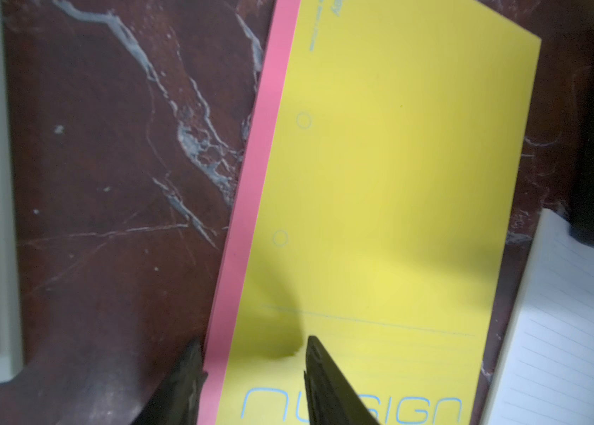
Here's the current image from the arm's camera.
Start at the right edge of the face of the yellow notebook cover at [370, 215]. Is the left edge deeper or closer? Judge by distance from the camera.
Closer.
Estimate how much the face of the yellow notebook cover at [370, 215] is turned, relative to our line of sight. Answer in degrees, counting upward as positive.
-4
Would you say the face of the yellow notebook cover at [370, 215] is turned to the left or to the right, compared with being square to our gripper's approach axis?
To the right.
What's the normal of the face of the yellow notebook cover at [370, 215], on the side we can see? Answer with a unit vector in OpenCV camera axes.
(0.41, 0.05, -0.91)
